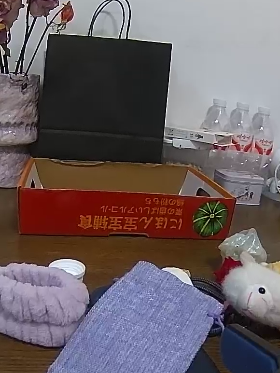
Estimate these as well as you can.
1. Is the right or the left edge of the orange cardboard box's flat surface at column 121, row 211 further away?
Right.
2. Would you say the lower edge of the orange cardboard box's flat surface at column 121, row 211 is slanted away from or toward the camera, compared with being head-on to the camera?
Away.
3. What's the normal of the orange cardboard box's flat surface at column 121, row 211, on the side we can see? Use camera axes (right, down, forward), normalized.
x=0.20, y=0.31, z=-0.93
